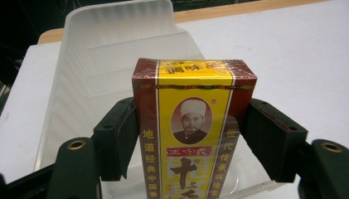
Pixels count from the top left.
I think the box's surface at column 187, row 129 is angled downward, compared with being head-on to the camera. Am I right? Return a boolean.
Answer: true
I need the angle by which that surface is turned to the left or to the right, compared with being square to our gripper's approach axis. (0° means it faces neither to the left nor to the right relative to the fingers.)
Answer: 1 degree to the right
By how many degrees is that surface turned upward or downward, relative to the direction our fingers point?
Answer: 9 degrees downward
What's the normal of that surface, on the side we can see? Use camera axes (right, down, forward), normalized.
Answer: [0.03, 0.45, -0.89]
